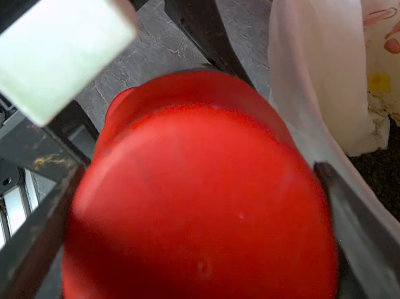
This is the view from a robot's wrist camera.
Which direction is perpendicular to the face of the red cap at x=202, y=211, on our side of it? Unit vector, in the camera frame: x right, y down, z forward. [0.03, 0.34, -0.94]
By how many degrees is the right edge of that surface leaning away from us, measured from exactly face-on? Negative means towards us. 2
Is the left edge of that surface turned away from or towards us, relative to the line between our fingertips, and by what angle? 1 degree towards
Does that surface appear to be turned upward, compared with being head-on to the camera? No
